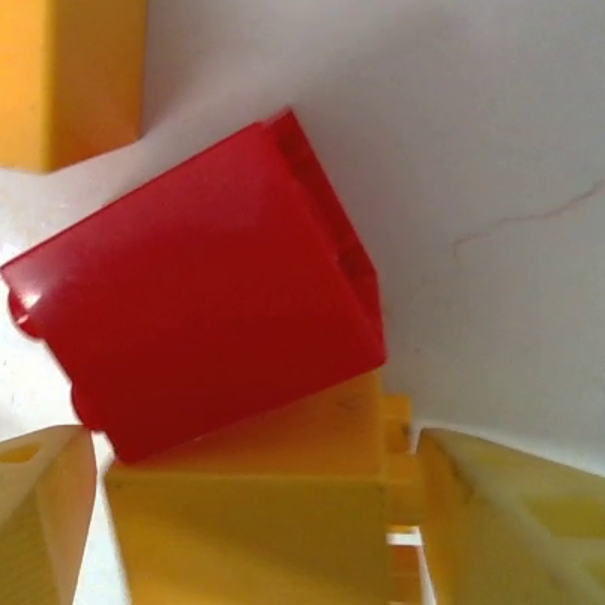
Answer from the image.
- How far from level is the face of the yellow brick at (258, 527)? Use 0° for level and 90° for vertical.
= 3°
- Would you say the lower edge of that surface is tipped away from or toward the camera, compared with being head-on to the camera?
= away from the camera
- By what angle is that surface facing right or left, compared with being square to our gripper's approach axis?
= left by 6°
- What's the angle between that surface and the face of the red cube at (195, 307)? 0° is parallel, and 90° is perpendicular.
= 4°
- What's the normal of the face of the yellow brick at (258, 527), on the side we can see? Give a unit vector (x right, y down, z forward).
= x=-0.03, y=0.41, z=-0.91
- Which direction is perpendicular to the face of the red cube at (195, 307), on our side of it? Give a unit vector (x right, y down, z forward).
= x=-0.08, y=0.37, z=-0.93
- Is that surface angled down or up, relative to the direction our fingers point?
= up
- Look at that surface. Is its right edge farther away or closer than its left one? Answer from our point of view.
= closer
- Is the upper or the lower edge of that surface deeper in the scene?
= the lower edge
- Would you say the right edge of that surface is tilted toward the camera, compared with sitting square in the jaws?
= yes
